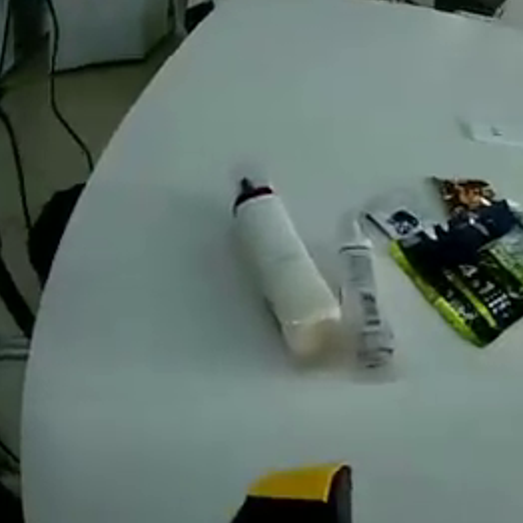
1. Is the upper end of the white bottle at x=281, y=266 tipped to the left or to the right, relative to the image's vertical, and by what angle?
25 deg left
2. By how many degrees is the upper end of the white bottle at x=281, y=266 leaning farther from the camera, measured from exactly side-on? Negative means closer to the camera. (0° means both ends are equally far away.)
39
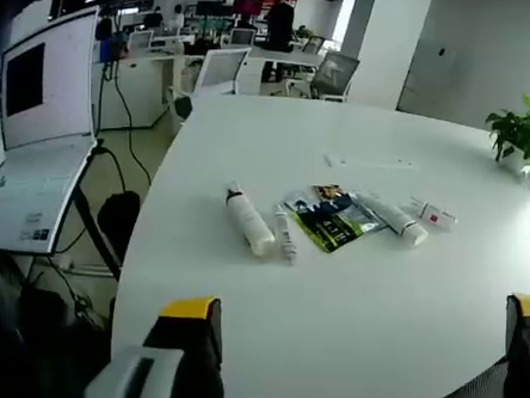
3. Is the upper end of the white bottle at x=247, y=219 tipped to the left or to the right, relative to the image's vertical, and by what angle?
32 deg left
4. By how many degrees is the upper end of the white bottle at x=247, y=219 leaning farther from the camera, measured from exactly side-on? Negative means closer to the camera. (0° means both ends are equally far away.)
42
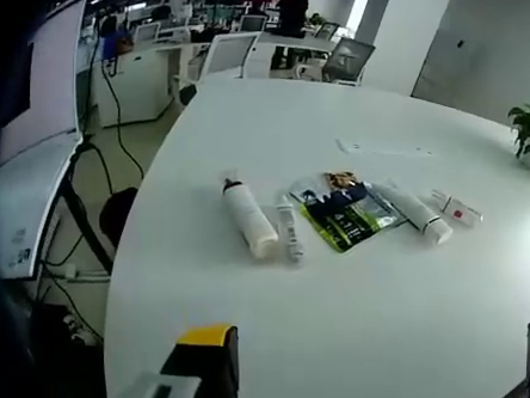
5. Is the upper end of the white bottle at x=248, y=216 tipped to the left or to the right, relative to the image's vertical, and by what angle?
31 deg left
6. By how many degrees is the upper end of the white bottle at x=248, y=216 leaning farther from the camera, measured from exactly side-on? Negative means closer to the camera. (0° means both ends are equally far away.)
42
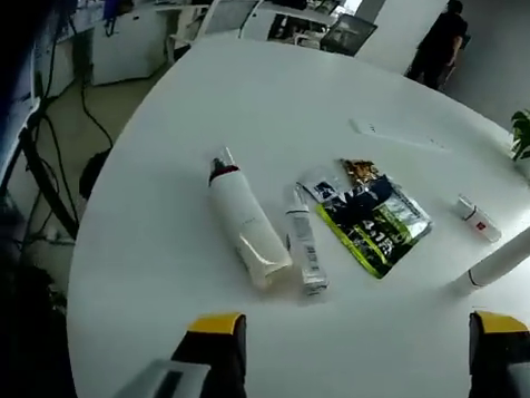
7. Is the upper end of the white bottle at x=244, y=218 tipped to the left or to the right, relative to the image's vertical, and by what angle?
27 deg left
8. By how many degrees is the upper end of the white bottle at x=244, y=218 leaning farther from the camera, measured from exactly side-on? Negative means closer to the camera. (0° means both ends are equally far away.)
34
